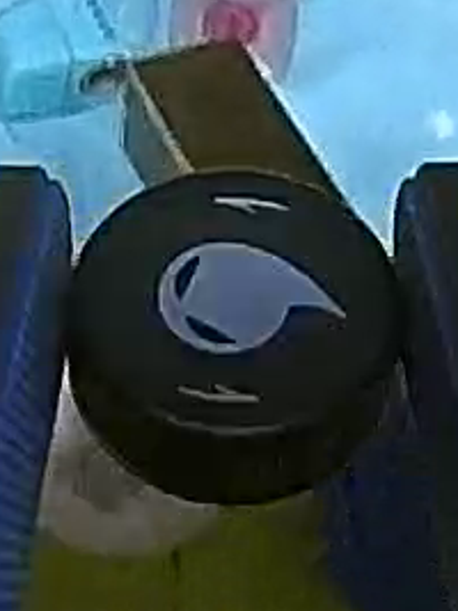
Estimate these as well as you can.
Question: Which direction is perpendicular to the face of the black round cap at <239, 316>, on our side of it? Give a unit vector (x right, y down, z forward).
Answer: [-0.09, -0.42, -0.90]

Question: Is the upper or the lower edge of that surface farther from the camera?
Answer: Upper

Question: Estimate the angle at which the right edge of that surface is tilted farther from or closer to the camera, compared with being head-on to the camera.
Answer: 5° closer

